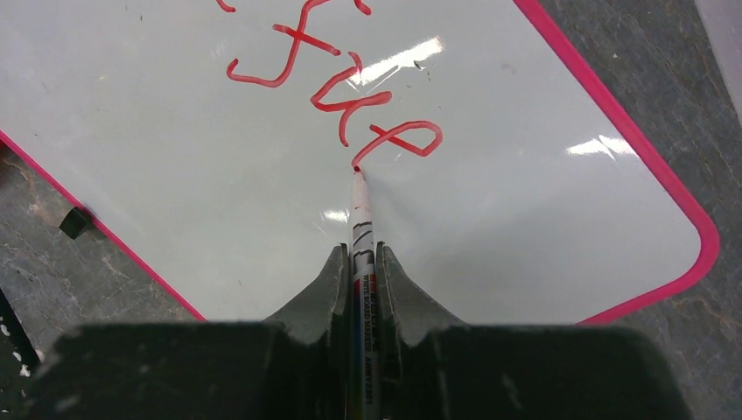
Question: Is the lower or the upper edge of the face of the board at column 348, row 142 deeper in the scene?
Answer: The lower edge.

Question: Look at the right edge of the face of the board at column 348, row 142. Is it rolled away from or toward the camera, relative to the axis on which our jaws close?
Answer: Toward the camera.

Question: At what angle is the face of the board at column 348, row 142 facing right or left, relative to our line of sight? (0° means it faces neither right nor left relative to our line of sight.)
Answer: 21 degrees left.

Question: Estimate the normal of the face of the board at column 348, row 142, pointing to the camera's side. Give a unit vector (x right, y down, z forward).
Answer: (-0.29, 0.43, -0.85)

